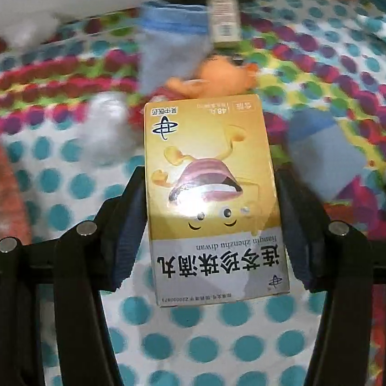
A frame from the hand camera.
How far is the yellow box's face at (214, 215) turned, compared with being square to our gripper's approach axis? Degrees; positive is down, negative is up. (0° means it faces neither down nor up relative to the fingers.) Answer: -41
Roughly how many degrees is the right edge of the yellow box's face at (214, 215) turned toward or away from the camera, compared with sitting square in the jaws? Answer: 1 degree toward
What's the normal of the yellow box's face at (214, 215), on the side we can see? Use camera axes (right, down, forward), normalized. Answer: x=-0.07, y=-0.12, z=-0.99
